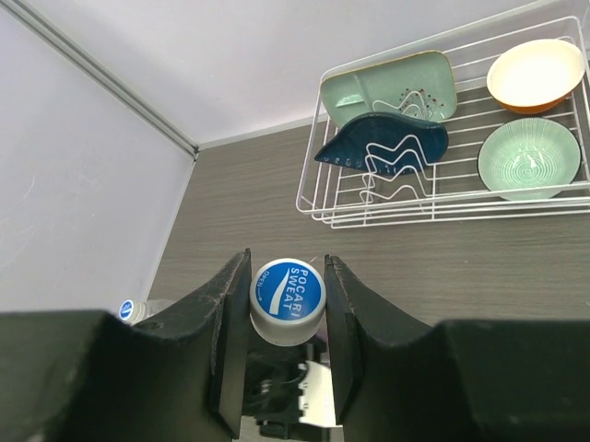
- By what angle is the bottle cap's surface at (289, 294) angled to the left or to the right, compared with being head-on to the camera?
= Right by 8 deg.
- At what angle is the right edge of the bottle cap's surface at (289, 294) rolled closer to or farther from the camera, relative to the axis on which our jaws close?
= Farther by 8 deg.
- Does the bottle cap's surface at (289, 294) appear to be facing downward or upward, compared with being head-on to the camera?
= Up.
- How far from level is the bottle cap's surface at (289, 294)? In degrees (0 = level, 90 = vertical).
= 40 deg.
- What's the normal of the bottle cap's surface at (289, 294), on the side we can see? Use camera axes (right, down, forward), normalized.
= x=0.14, y=-0.64, z=-0.76
